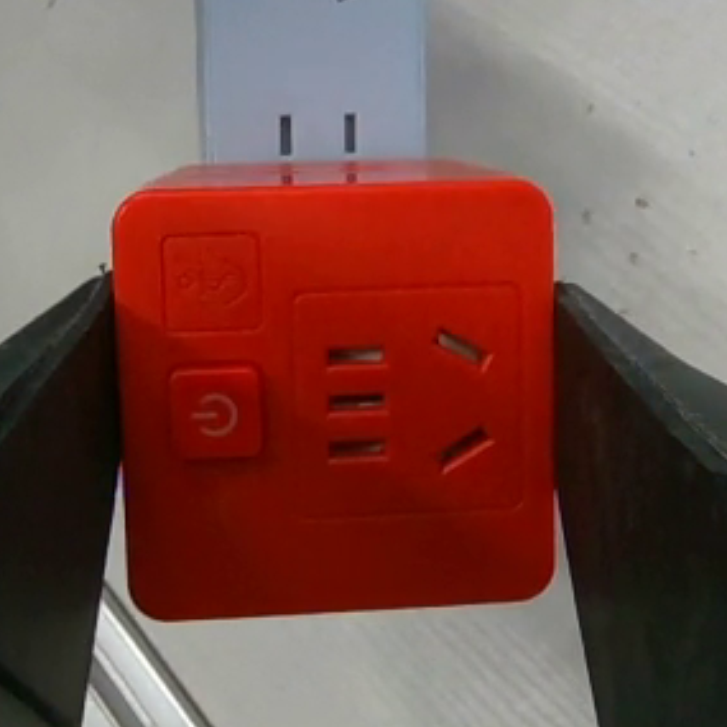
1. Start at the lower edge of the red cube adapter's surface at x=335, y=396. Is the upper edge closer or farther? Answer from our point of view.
Closer.
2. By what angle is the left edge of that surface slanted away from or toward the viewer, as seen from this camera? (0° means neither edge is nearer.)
Toward by 2 deg.
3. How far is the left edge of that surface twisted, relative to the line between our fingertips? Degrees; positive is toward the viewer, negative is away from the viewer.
3
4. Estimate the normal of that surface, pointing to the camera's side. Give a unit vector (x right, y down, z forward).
(0.06, 0.17, -0.98)
